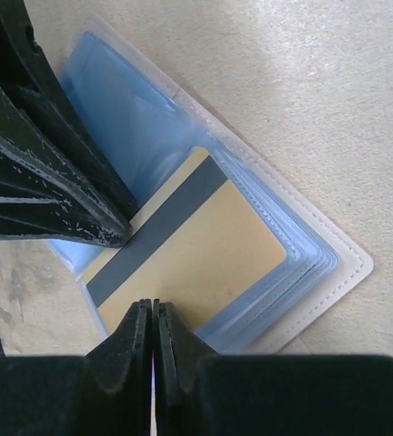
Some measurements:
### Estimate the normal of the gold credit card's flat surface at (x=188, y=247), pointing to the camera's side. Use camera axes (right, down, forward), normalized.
(-0.35, 0.02, -0.94)

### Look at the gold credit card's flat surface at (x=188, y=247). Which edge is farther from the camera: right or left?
The left edge

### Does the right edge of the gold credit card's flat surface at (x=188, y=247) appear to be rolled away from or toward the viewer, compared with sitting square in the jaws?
Toward the viewer

